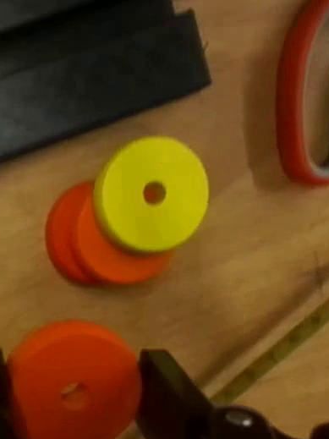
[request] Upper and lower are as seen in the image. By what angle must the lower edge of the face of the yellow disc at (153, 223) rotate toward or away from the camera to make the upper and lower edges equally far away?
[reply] turn it 2° away from the camera
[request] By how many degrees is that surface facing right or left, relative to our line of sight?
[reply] 22° right
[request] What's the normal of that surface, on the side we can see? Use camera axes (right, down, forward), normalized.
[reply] x=0.38, y=-0.03, z=-0.92
